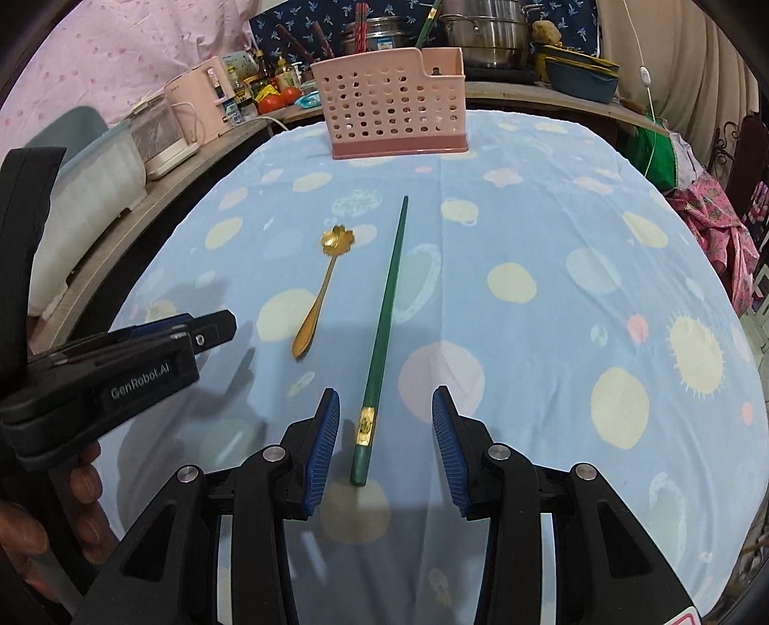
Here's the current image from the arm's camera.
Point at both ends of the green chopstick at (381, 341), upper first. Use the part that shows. (406, 195) and (356, 486)
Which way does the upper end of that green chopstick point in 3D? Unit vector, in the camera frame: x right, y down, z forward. [0.14, -0.78, 0.61]
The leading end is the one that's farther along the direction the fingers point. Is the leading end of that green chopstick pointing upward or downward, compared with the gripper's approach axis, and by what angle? 39 degrees up
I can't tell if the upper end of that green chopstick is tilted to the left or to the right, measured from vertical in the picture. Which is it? Right
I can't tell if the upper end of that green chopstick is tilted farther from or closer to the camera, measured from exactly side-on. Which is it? Farther
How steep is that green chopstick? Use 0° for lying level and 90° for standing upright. 1 degree
